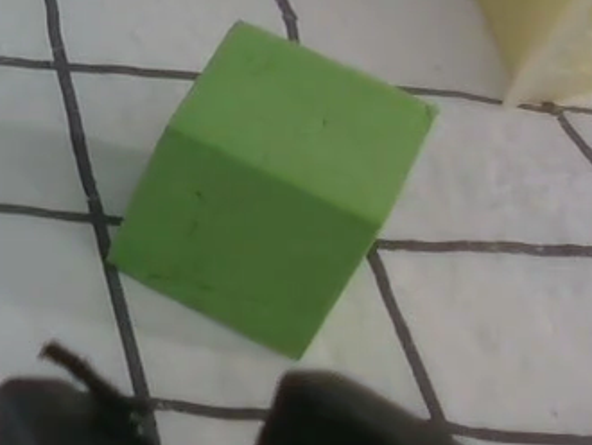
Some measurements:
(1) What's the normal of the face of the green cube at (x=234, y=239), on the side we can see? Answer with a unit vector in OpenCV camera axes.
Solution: x=-0.26, y=0.59, z=-0.77
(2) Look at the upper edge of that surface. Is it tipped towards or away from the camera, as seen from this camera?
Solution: Towards the camera
